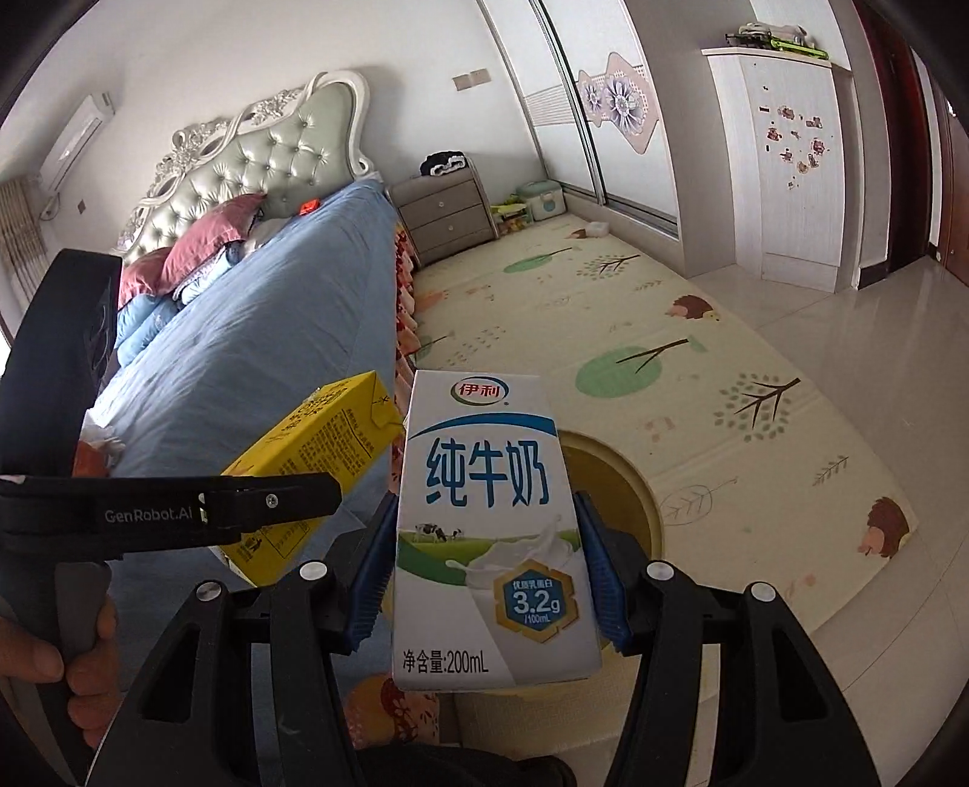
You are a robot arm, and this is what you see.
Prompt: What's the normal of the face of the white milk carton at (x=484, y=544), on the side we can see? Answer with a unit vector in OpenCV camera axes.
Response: [0.07, -0.72, -0.69]

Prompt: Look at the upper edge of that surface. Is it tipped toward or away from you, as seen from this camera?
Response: away from me

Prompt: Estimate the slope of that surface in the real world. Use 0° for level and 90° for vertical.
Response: 22°

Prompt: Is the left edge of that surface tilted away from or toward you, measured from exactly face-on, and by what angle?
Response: toward me by 5°

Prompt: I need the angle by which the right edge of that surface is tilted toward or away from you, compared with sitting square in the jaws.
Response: away from me by 4°

